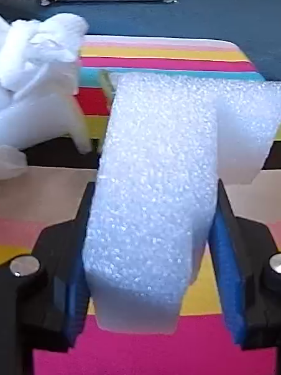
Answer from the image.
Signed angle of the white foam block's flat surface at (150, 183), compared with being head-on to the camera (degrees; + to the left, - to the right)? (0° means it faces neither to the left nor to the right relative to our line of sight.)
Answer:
-5
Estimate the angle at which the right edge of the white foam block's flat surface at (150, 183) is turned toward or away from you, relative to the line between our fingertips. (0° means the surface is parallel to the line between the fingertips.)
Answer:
5 degrees away from me
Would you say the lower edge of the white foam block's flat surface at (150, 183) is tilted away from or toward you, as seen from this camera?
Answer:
Toward me
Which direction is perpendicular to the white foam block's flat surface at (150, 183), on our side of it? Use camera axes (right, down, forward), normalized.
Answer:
[0.05, -0.56, -0.83]
